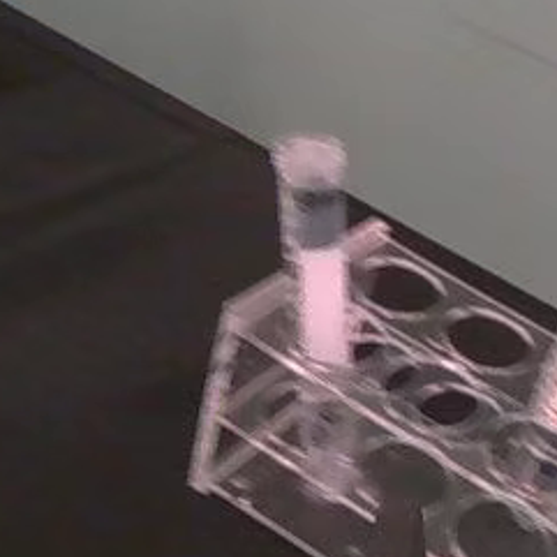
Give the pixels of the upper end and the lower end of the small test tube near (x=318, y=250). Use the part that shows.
(x=307, y=135) and (x=328, y=366)
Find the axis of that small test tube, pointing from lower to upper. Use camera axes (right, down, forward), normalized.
(-0.11, -0.92, -0.38)
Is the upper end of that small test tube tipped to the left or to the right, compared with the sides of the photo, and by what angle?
left by 5 deg
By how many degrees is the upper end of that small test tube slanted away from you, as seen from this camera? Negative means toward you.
-21
